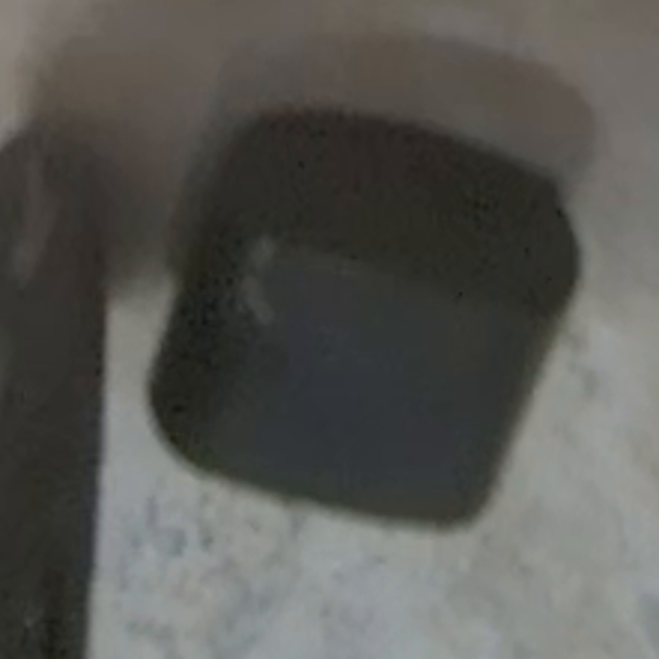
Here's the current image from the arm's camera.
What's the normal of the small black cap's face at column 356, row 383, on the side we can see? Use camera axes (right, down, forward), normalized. (-0.05, 0.76, -0.65)
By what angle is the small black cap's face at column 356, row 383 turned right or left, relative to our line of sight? 3° left
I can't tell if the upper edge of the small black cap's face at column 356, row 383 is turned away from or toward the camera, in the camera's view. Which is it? Toward
